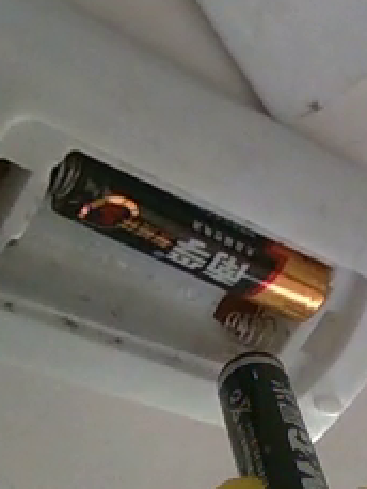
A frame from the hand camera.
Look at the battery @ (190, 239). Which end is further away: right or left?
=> the right end
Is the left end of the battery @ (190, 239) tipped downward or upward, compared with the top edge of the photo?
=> upward
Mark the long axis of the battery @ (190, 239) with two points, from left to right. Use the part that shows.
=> (50, 176) and (325, 300)
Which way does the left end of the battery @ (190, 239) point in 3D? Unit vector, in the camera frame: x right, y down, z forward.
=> [-0.83, -0.37, -0.42]
